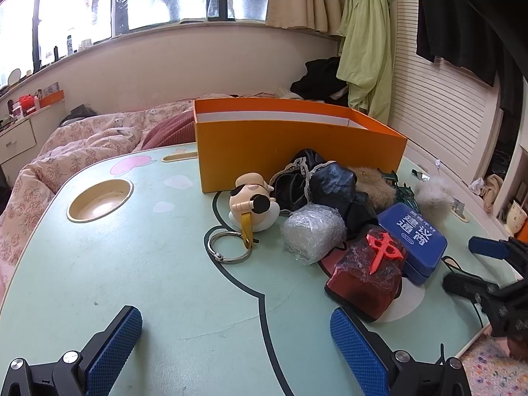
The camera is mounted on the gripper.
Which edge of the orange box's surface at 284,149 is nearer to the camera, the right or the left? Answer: left
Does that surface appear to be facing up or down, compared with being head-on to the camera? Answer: down
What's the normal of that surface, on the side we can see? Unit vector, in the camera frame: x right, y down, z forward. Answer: x=0.27, y=0.58, z=-0.77
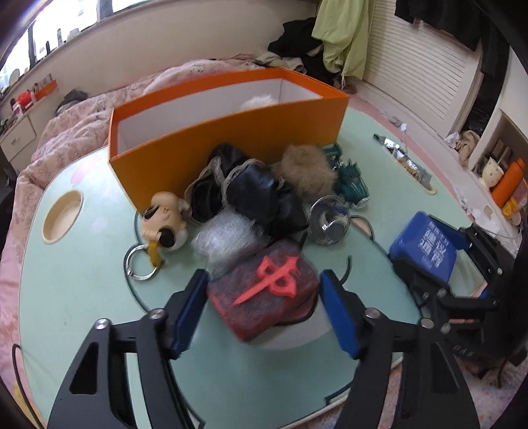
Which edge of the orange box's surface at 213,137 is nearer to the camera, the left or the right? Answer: left
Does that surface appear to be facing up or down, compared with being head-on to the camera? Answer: down
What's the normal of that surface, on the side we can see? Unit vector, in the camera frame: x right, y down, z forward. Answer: x=0.51, y=0.72, z=-0.46
